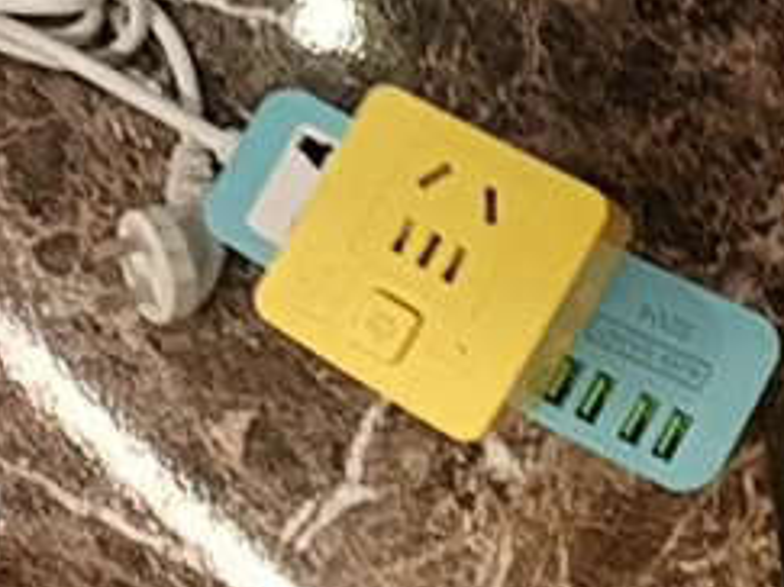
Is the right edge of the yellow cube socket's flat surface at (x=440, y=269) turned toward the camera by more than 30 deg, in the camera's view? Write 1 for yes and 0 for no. 0
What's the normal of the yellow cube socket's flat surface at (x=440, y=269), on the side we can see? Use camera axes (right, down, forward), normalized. [-0.29, -0.03, -0.96]
